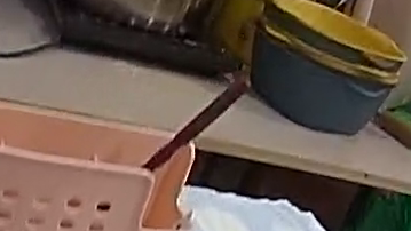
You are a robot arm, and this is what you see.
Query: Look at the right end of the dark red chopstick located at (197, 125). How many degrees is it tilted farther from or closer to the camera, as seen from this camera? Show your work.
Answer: Ends: right (248, 80); left (146, 170)
Axis, left to right (right, down, forward): x=0.75, y=-0.65, z=-0.13
Result: Closer by 9°
